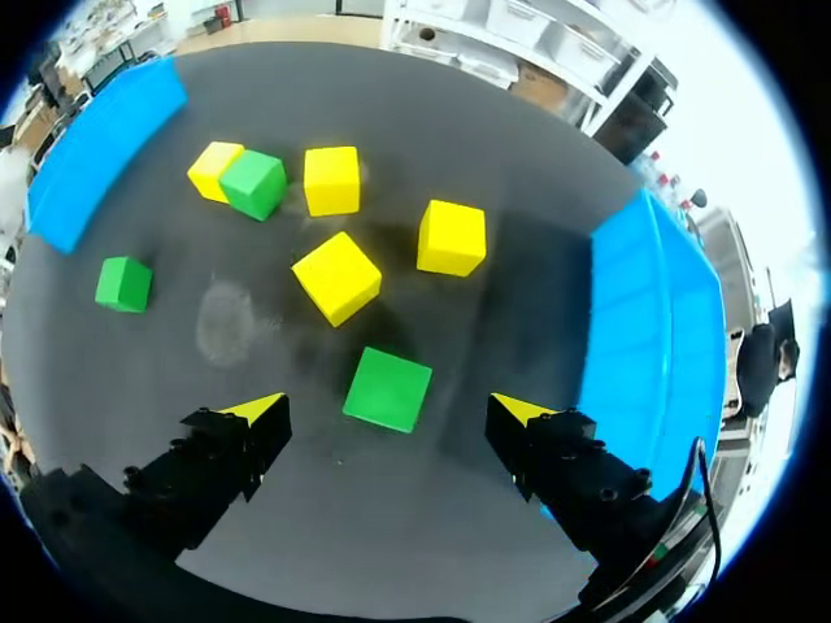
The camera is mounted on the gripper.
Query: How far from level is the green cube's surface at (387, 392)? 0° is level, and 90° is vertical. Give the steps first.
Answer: Normal (right, down, forward): (0.18, -0.24, -0.95)
Up: (0.18, -0.24, -0.95)
Result: 0 degrees.
